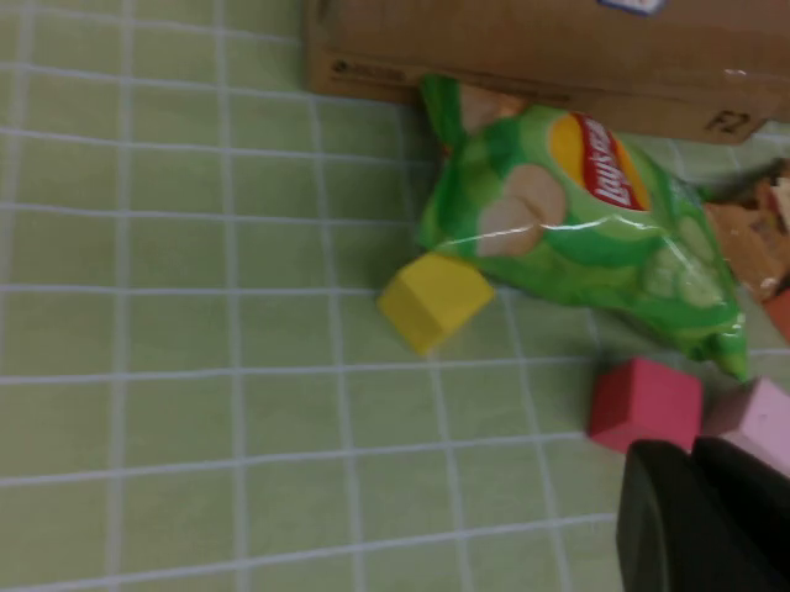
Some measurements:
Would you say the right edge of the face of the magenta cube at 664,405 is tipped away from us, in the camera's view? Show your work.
Normal (right, down, forward): (0.31, -0.36, -0.88)
Result: Yes
